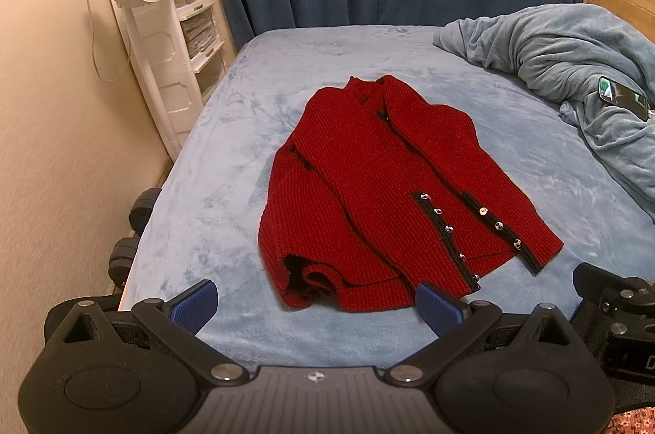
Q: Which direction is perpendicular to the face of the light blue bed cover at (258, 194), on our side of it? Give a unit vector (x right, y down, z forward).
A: (-0.06, -0.67, -0.74)
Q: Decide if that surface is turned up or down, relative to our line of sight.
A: Up
